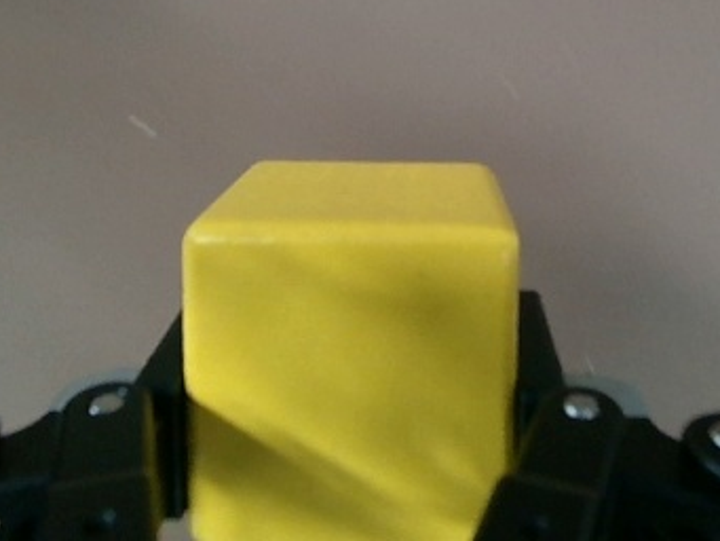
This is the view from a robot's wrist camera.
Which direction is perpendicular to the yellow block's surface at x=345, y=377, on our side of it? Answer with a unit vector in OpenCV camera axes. (-0.03, 0.28, -0.96)
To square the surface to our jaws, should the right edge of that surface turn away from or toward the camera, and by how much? turn it 2 deg toward the camera
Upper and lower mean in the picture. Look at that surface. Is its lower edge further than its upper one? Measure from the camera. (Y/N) Y
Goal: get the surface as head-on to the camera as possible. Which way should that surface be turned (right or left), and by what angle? turn it 2 deg right
